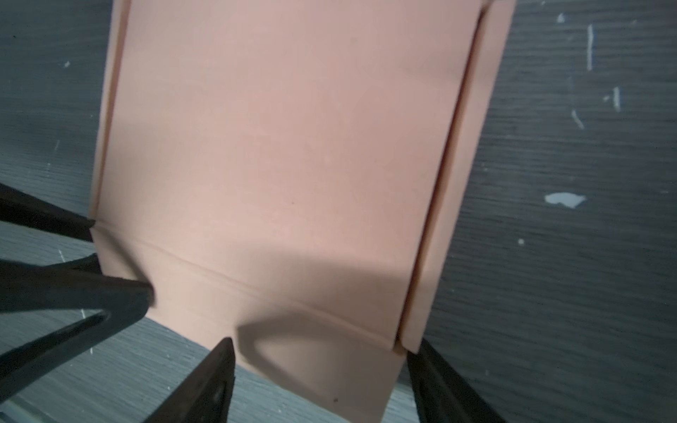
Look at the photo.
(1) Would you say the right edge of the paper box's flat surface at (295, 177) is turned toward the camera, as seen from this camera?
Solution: yep
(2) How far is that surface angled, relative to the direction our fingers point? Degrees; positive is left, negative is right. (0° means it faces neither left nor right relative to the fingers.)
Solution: 20
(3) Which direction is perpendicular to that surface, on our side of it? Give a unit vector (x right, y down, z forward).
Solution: [-0.24, 0.04, -0.97]
